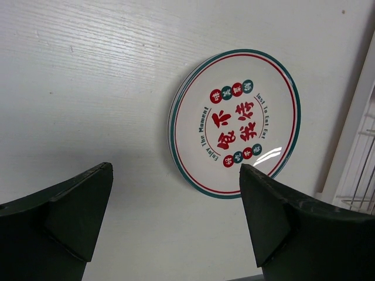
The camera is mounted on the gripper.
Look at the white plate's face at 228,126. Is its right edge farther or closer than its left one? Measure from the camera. farther
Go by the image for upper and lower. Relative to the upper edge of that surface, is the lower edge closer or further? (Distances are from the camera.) further
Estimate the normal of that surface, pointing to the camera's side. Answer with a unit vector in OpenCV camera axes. x=0.38, y=0.23, z=-0.90
